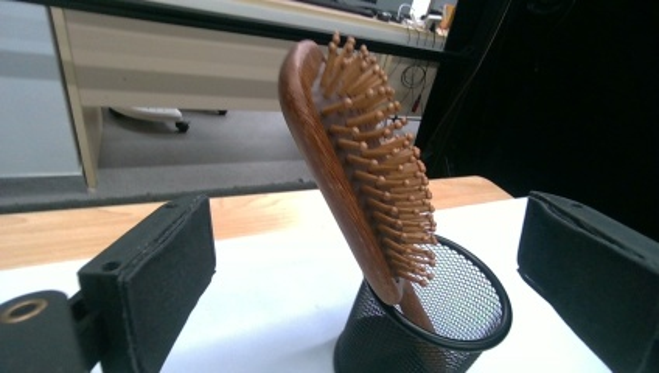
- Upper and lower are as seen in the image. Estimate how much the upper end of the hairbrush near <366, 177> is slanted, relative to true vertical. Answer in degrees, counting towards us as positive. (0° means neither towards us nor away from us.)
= 4
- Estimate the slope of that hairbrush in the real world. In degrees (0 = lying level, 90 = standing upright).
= 56 degrees.
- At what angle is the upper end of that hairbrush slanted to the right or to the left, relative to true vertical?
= Left by 34 degrees.
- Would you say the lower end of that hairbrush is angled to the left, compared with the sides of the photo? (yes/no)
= No.
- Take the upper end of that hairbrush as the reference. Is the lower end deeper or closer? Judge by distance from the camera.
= Deeper.
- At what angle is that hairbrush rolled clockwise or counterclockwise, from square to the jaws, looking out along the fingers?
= CCW by 22 degrees.
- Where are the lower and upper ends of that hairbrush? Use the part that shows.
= <421, 318> and <311, 36>
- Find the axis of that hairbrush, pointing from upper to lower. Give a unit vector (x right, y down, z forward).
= (0.37, 0.85, 0.38)
